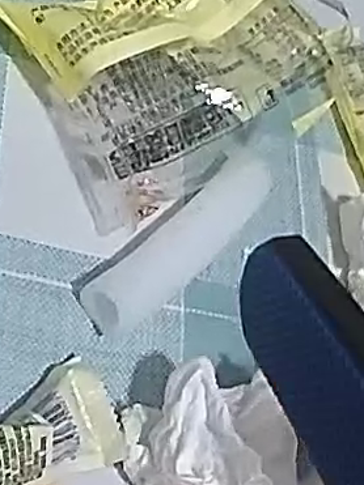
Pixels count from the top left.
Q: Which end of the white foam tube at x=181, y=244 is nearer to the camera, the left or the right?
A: Left.
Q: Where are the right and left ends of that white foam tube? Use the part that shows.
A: x=266, y=164 and x=91, y=321
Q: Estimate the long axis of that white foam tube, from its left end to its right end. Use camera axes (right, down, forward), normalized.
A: (0.57, -0.51, 0.64)
